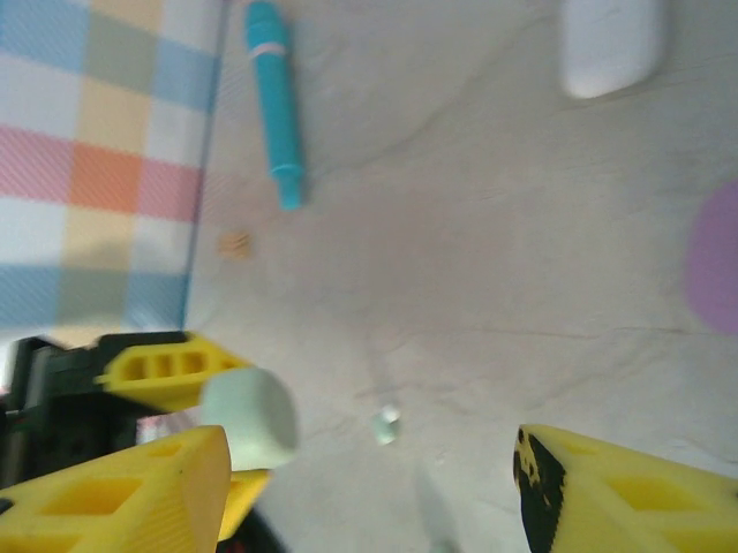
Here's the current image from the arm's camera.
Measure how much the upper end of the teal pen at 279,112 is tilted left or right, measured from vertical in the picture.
8 deg left.
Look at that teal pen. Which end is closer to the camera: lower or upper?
Lower.
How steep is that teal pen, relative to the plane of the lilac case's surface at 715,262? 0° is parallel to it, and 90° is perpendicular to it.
3 deg.
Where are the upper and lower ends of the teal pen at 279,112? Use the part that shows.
263,0 and 294,209
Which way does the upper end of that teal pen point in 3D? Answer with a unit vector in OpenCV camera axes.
[-0.18, -0.96, 0.22]
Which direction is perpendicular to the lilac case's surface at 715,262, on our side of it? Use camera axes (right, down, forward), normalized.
[-0.77, -0.05, -0.63]
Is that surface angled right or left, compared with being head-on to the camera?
Left.
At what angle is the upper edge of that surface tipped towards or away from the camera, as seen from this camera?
4 deg away.
